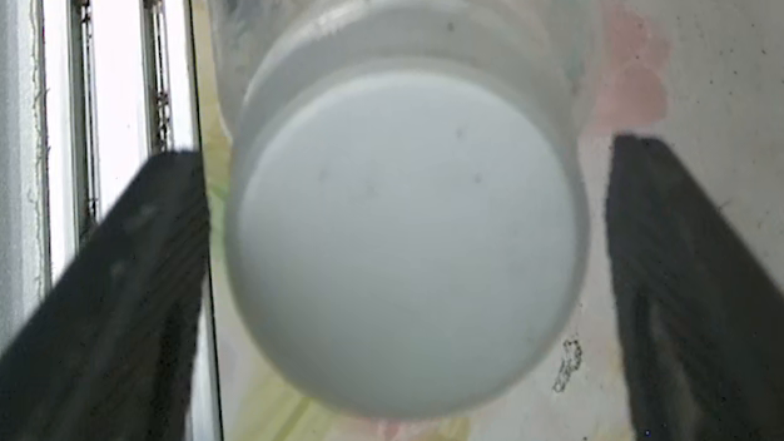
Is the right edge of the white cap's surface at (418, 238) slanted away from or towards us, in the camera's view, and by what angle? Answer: 2 deg away
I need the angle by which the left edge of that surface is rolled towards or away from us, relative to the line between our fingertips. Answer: 1 deg towards
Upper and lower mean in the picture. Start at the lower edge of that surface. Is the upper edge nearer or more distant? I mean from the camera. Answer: nearer
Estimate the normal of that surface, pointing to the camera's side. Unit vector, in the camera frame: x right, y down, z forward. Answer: [0.01, 0.58, -0.82]
